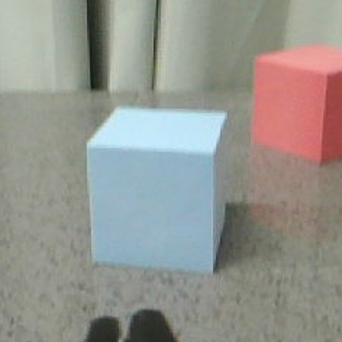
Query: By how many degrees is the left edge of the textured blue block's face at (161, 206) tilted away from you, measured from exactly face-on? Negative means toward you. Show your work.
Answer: Normal (right, down, forward): (-0.17, 0.34, -0.92)
Result: 12
